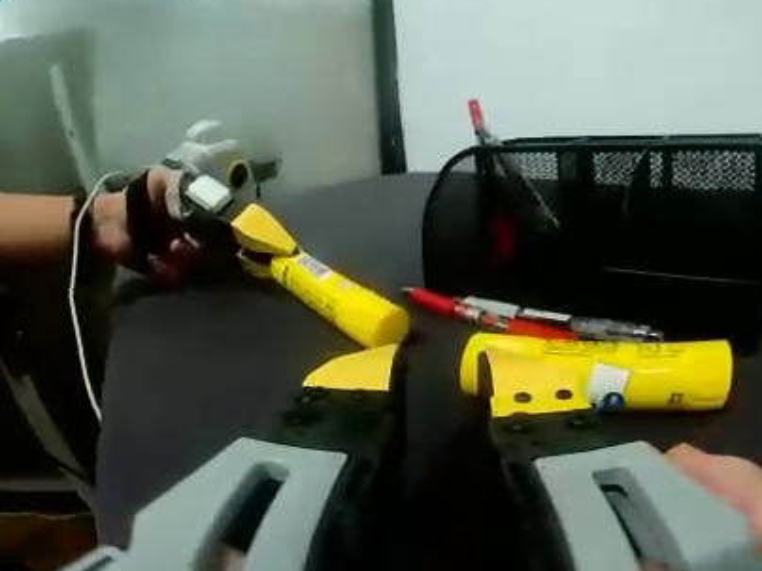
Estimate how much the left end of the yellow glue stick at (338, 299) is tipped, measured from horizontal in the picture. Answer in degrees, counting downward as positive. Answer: -33
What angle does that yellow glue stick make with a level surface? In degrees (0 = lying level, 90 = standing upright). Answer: 8 deg.
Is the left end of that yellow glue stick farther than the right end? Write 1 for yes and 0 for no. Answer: 1
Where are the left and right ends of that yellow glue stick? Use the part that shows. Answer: (275, 256) and (403, 339)
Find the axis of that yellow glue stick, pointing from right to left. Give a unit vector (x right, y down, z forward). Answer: (-0.65, -0.33, 0.68)
